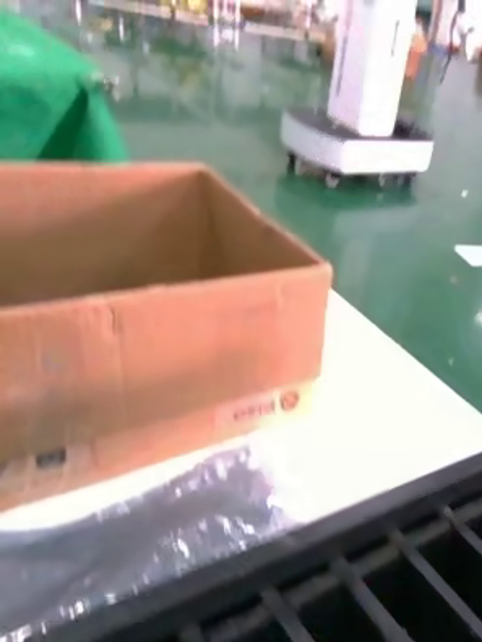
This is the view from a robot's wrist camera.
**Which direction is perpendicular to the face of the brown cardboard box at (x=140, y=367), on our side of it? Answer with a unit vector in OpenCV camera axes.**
[0.45, 0.48, -0.76]

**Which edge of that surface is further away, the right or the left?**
right

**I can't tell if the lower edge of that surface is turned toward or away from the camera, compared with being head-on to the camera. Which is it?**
away

